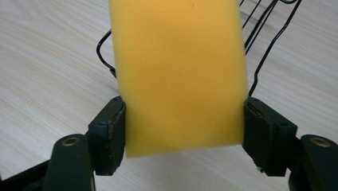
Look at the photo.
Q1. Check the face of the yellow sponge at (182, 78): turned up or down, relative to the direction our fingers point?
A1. Up

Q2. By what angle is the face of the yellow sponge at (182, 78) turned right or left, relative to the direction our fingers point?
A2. Right by 1°

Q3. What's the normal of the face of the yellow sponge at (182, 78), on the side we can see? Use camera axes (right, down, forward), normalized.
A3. (0.02, 0.06, -1.00)

